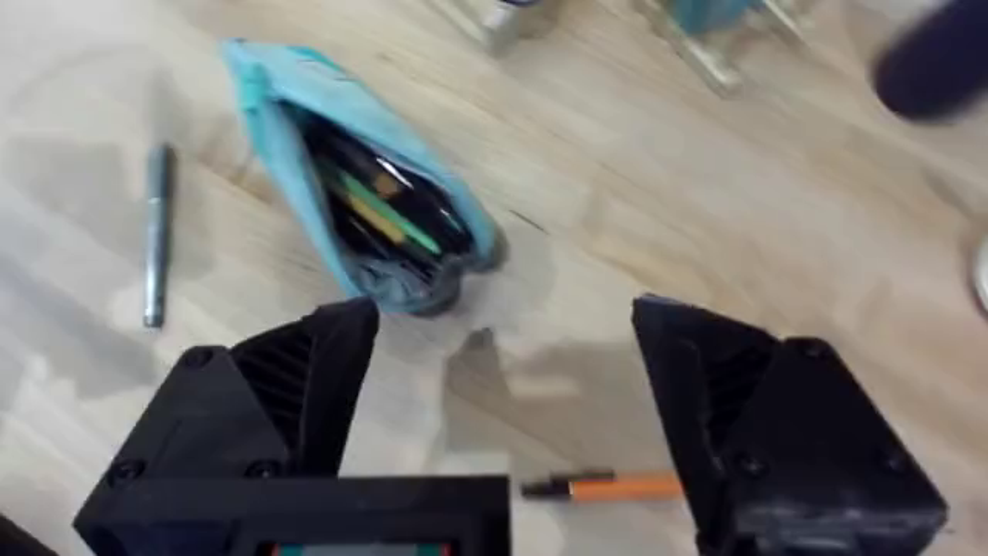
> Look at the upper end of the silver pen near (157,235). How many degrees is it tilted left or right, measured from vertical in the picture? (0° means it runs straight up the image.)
3 degrees right
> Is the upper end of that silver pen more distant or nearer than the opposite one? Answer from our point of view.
More distant
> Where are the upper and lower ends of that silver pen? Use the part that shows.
(162,143) and (153,326)
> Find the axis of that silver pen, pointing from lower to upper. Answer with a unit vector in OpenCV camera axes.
(-0.05, -0.99, 0.14)
